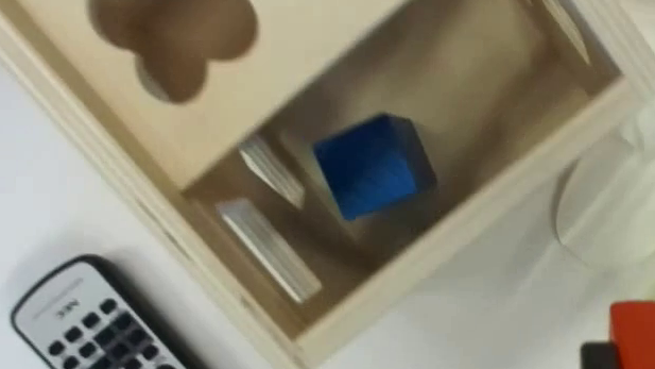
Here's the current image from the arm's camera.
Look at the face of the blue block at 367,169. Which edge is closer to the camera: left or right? Right
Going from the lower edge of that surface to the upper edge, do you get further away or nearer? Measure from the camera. Further away
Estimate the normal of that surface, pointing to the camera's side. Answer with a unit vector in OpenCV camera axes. x=-0.32, y=-0.16, z=-0.93
